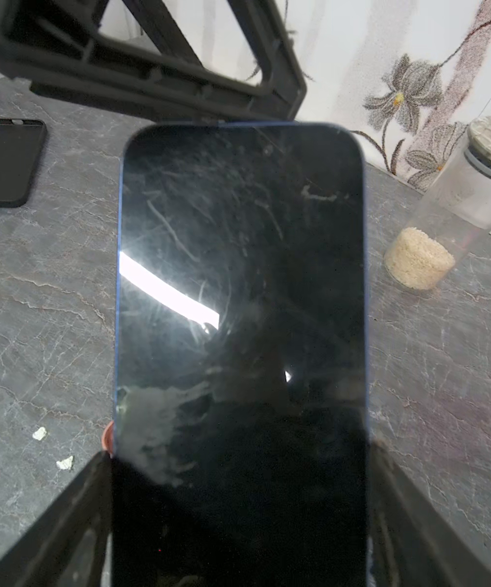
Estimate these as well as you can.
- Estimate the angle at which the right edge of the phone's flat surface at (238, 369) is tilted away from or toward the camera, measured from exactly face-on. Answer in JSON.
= {"direction": "none", "degrees": 0}
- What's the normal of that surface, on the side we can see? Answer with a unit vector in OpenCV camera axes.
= x=0.02, y=-0.05, z=-1.00
